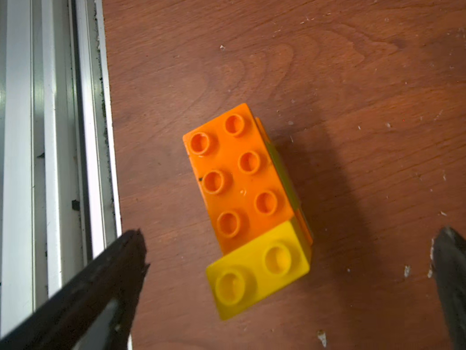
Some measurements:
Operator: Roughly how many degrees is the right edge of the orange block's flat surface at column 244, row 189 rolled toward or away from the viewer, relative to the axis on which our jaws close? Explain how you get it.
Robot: Normal (right, down, forward): [-0.29, -0.07, -0.96]
Line between the fingertips: [0.98, 0.04, -0.18]
Result: toward by 6 degrees
